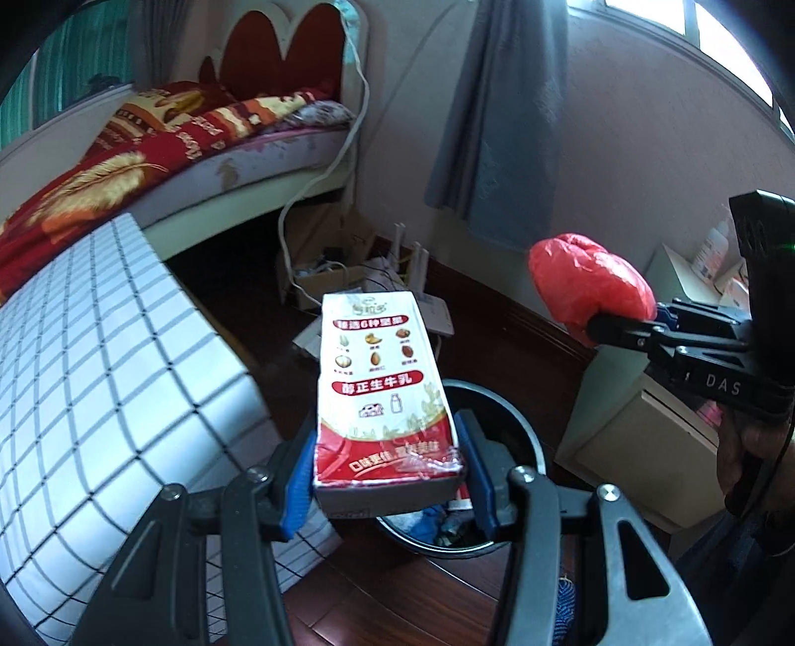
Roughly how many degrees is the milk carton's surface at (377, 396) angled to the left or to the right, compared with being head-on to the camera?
0°
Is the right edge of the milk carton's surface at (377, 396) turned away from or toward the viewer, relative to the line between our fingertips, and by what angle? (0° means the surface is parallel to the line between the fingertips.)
1° away
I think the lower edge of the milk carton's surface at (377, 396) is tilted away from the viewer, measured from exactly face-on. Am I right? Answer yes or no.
no
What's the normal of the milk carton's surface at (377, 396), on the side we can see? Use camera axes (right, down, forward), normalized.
x=0.05, y=-0.76, z=-0.65
